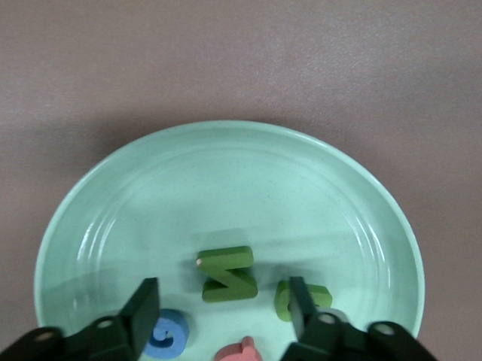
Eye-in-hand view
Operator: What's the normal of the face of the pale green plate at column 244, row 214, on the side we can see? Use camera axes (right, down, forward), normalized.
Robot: x=-0.03, y=0.25, z=-0.97
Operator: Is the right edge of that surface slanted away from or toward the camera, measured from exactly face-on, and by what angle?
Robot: 1 degree toward the camera
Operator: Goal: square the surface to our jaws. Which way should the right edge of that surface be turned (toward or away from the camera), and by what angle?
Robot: turn it 2 degrees away from the camera
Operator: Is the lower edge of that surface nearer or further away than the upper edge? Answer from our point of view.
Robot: further away
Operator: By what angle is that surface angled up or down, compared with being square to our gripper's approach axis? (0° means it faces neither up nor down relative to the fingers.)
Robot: 8 degrees down
